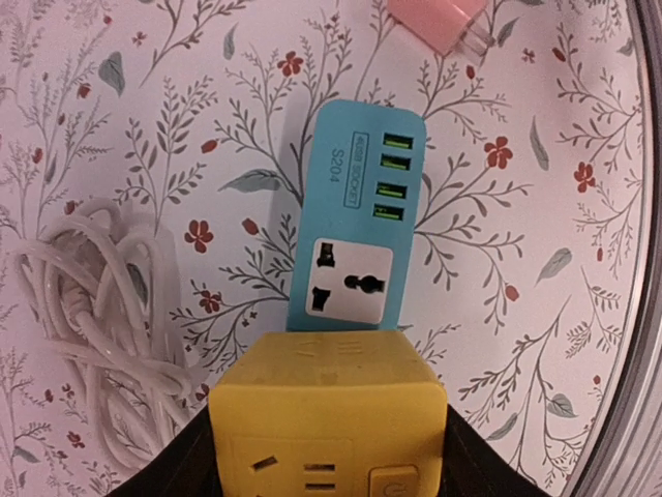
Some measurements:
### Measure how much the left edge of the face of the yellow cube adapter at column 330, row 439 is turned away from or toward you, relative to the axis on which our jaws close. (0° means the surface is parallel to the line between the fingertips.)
2 degrees away.

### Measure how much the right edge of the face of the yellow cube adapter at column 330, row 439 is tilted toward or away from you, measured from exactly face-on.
2 degrees toward.

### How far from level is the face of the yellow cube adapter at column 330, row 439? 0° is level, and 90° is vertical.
3 degrees.

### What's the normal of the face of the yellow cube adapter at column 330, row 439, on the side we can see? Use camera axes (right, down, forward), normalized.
(-0.03, 0.02, -1.00)

